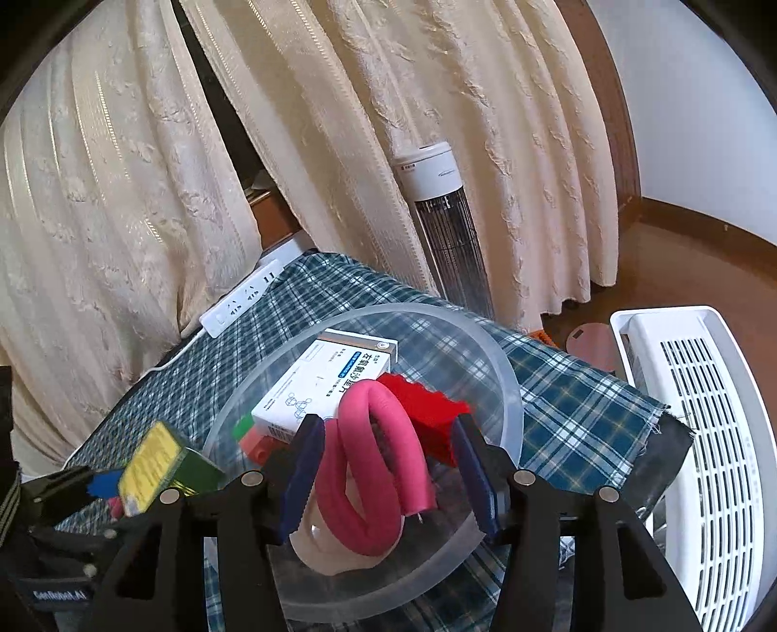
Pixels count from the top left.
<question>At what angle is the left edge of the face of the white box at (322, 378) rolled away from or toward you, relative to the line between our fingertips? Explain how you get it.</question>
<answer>Normal (right, down, forward): (-0.07, -0.86, -0.51)
Line between the fingertips: (1.00, 0.00, -0.01)
Result: Away from me by 4°</answer>
